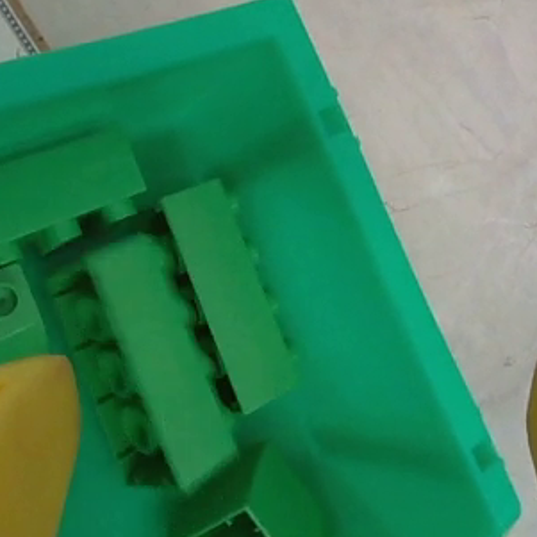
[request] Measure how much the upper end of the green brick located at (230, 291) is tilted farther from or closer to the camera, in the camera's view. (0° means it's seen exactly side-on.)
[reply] closer by 5 deg
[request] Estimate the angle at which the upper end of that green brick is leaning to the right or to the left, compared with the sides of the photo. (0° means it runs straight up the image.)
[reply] left by 21 deg
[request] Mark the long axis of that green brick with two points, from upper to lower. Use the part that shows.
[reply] (190, 187) and (272, 401)
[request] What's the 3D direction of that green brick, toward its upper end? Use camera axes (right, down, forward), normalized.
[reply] x=-0.37, y=-0.93, z=-0.07
